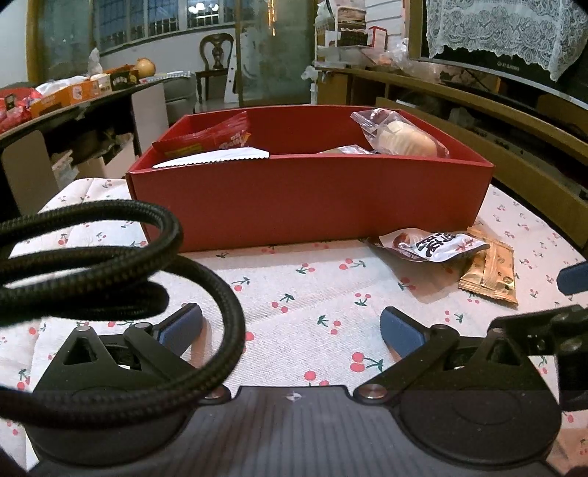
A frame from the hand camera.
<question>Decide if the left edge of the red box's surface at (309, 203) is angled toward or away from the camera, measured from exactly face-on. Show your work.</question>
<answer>Normal (right, down, forward): x=0.12, y=0.63, z=-0.77
Result: Toward.</answer>
